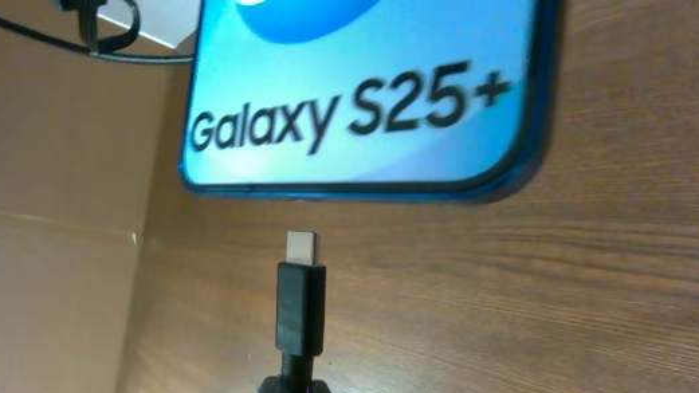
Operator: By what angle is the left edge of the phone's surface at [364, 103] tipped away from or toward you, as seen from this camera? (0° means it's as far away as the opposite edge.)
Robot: Away from me by 35°.
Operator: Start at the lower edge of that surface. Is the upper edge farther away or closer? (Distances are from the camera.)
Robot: Farther away.
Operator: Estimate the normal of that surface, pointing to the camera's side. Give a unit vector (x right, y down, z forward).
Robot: x=-0.56, y=-0.18, z=-0.81
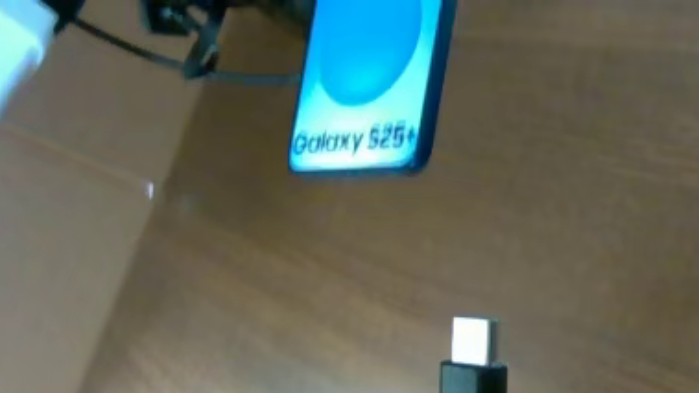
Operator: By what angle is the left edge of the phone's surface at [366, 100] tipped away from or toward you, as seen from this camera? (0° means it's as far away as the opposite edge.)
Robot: Away from me by 44°.
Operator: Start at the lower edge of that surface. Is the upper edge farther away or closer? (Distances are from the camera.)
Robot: Farther away.
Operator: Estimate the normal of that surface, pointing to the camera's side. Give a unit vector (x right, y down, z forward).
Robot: x=-0.67, y=-0.24, z=-0.70
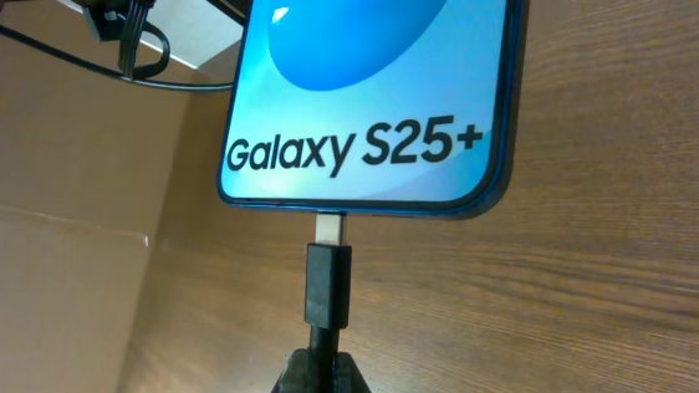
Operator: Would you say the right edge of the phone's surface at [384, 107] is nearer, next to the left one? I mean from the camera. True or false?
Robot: True.
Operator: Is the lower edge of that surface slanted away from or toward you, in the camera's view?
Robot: Toward me.
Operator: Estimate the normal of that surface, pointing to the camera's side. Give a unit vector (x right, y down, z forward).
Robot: x=-0.53, y=-0.22, z=-0.82
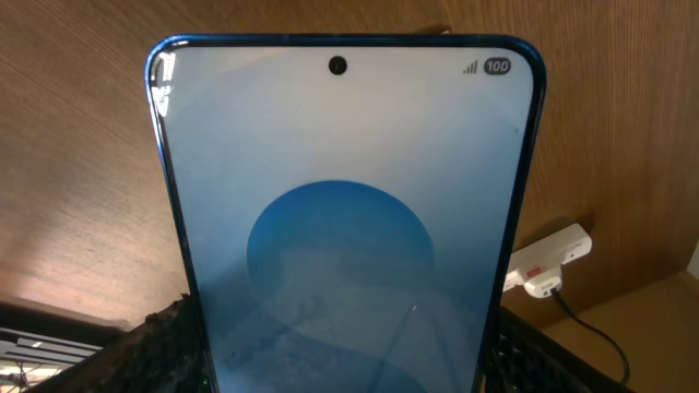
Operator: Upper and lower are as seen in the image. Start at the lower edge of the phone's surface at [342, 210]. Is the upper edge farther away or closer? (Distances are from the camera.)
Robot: Closer.
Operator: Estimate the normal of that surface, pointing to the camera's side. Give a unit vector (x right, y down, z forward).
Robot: x=-0.04, y=0.39, z=-0.92
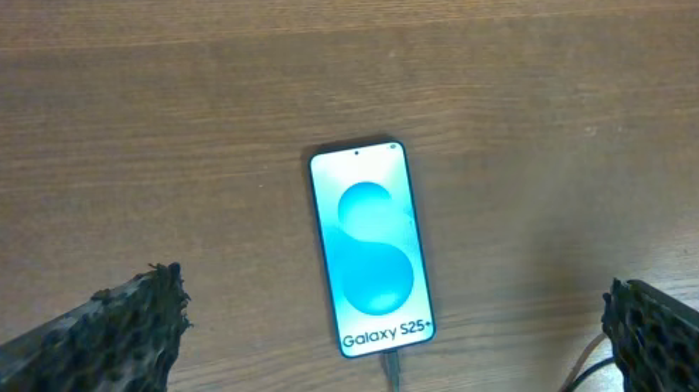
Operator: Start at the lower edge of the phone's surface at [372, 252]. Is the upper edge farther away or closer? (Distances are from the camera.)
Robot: Closer.
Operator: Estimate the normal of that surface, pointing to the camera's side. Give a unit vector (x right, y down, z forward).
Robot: x=0.01, y=0.08, z=-1.00
